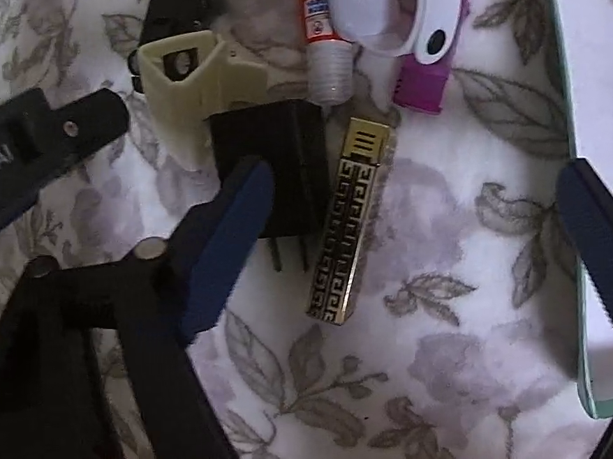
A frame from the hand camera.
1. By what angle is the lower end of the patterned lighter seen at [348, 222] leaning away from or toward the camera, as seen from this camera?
away by 10°
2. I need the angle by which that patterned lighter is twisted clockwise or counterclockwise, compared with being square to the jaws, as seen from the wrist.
clockwise by 14°
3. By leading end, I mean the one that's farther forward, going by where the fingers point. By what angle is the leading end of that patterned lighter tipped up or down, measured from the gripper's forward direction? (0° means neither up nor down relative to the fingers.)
up by 59°
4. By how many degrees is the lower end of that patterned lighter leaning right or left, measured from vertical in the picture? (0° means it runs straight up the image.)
left by 12°
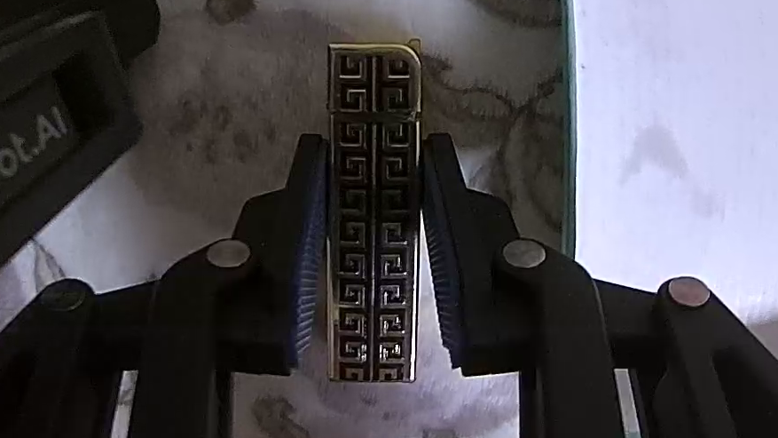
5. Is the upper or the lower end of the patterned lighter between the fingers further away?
lower
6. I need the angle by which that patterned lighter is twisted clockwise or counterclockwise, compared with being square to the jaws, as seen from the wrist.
counterclockwise by 1°
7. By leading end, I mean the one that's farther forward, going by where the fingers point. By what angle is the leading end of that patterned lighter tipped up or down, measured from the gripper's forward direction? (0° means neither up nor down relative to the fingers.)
up by 70°
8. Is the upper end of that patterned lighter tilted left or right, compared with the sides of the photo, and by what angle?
0°
